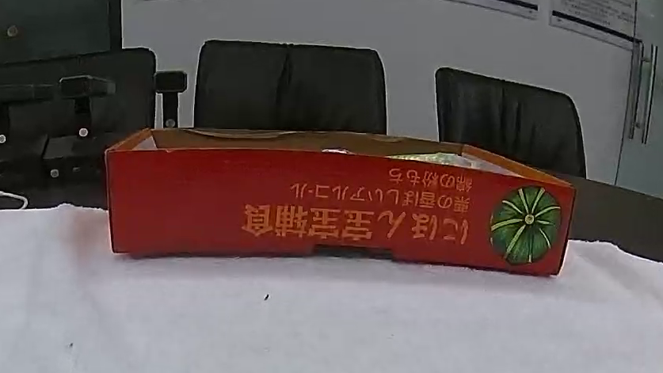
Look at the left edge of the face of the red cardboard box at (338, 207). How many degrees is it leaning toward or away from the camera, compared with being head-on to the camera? 10 degrees toward the camera
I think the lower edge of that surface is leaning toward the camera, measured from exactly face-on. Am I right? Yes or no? No
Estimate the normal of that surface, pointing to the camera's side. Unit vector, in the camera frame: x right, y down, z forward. (0.16, 0.22, -0.96)
